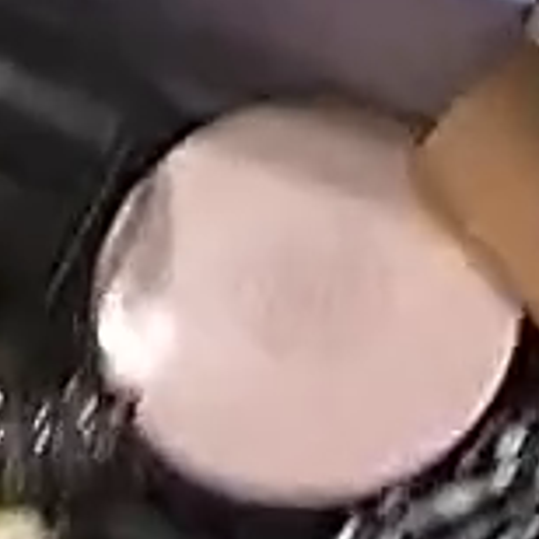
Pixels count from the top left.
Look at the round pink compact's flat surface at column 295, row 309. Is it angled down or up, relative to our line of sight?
up

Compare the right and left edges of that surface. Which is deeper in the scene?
right

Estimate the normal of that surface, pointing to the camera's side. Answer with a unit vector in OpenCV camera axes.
x=0.17, y=-0.29, z=-0.94

